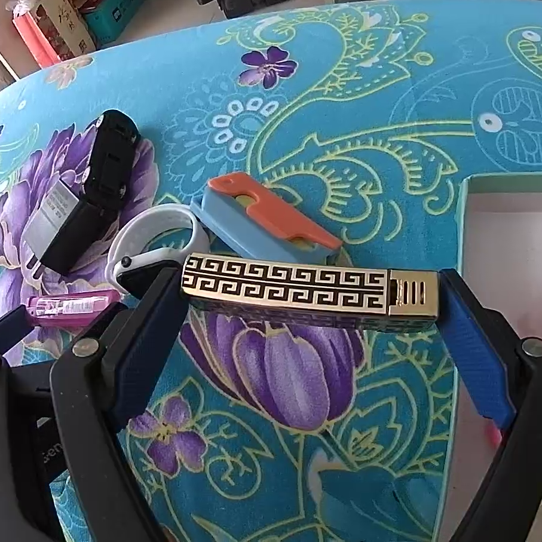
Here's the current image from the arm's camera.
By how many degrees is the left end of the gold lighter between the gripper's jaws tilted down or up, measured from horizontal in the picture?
5° up

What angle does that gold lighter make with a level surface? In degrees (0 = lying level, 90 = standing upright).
9°

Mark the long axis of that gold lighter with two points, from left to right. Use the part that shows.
180,277 and 441,302

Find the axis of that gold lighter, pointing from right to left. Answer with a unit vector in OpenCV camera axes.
x=-0.98, y=-0.11, z=0.17

